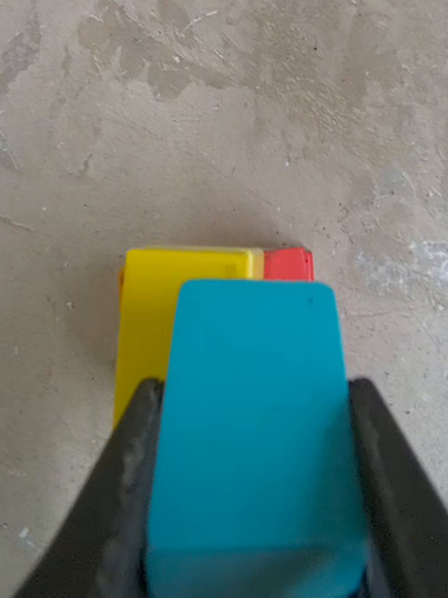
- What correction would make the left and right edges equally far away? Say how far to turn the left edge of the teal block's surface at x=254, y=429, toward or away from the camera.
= Turn it 4° away from the camera
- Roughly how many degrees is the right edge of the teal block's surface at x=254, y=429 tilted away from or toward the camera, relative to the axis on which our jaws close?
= 3° away from the camera
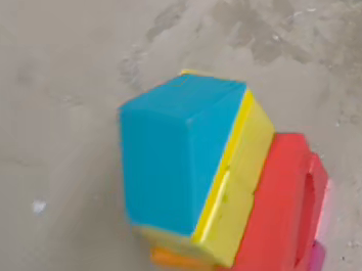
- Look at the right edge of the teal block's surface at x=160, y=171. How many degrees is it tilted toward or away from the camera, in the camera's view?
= 35° toward the camera
